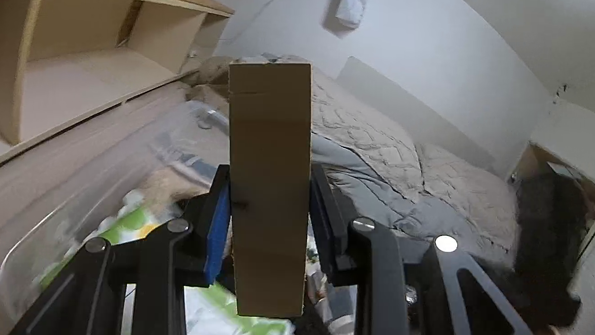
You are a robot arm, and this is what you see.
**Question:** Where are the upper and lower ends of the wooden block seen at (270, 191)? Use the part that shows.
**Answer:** (271, 63) and (268, 317)

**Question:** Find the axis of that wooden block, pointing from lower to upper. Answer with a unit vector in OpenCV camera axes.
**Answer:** [0.02, -0.98, -0.19]

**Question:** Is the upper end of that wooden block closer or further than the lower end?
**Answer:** Closer

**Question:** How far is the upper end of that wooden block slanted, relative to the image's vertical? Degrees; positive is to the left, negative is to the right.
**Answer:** -1

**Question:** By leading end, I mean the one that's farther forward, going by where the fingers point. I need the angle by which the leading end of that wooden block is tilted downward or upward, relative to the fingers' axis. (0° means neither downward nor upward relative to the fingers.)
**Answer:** Upward by 72°

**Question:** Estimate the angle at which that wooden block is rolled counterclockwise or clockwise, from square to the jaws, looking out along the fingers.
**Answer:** 0°

